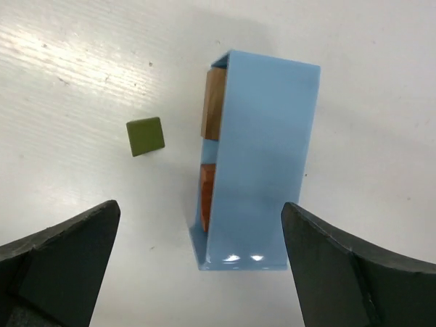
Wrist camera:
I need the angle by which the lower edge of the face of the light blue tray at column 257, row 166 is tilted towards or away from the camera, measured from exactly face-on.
away from the camera by 12 degrees

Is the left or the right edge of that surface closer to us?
the left edge

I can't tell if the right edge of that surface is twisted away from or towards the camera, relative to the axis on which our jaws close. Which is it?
away from the camera

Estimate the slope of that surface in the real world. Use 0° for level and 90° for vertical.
1 degree

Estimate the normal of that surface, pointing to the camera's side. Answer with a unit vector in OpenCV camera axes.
x=0.19, y=0.19, z=-0.96

